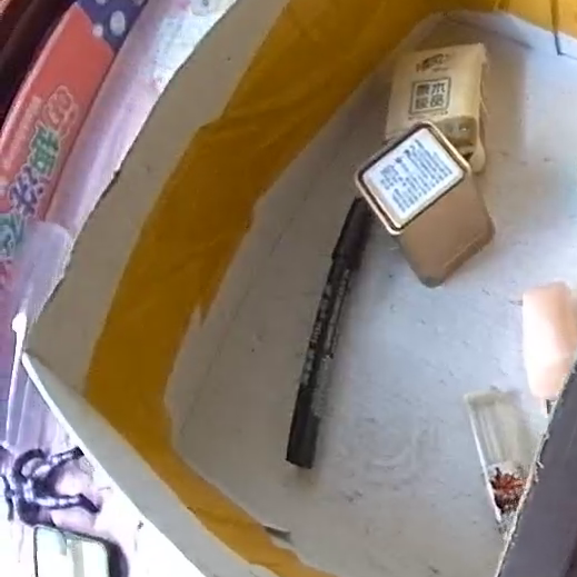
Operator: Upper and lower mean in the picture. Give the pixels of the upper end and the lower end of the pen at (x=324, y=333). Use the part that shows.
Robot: (x=364, y=202) and (x=297, y=467)
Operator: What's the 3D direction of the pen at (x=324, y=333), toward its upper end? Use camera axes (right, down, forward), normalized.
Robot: x=0.34, y=-0.90, z=0.29
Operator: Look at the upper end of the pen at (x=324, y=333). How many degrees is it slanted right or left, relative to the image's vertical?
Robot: 14° right.
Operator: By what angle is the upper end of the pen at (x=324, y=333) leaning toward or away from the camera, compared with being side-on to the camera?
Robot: 15° away.
